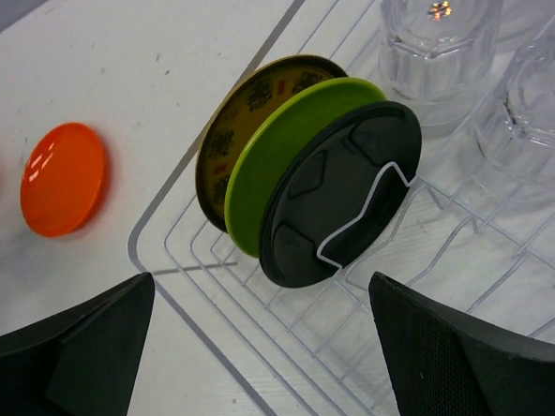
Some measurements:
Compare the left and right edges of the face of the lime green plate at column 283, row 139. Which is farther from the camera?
The right edge.

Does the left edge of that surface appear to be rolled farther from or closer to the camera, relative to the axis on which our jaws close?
Closer to the camera.

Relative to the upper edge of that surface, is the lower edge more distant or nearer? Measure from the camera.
More distant.

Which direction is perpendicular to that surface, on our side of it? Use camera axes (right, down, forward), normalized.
(0.57, 0.55, -0.60)

